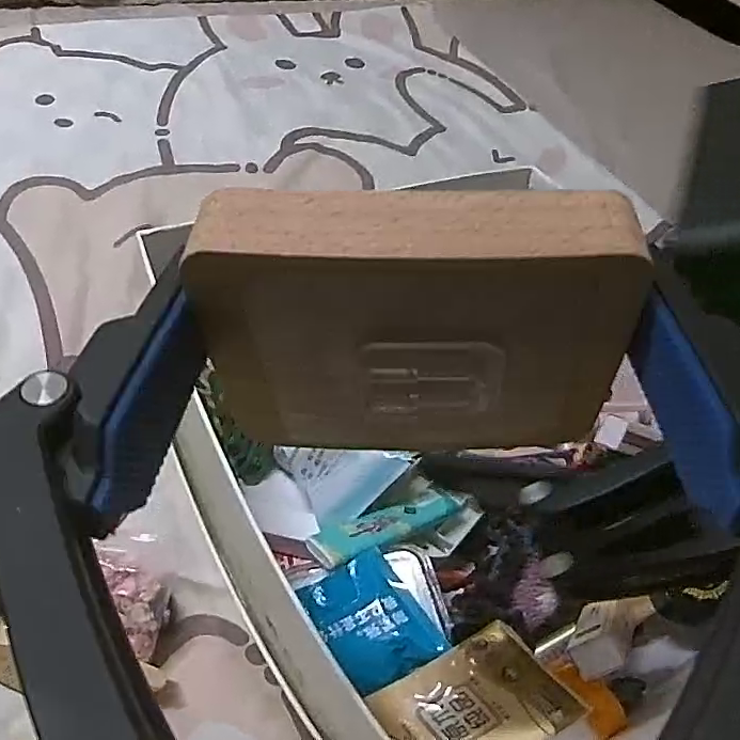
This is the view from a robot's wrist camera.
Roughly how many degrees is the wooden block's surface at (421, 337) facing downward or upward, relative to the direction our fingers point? downward by 11 deg
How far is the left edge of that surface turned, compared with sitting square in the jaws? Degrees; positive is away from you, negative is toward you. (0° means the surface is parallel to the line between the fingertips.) 0
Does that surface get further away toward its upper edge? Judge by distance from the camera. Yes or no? no
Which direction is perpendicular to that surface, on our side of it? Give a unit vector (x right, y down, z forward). (-0.04, 0.78, -0.63)
